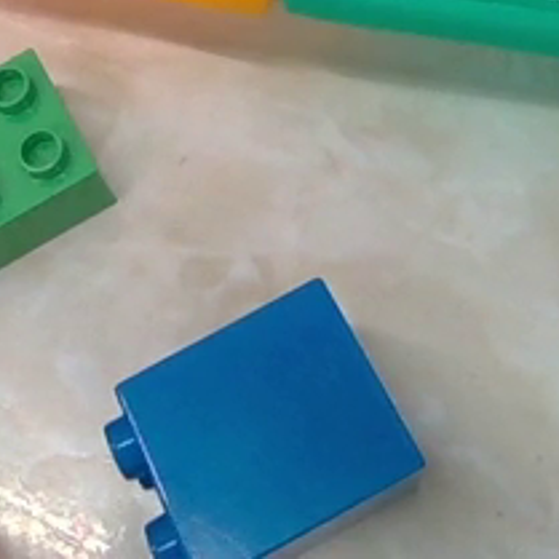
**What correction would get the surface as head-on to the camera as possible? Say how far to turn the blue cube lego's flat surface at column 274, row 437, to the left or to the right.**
Turn it right by 4 degrees.

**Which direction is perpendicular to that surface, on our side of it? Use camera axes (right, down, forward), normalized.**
[-0.06, -0.26, -0.96]

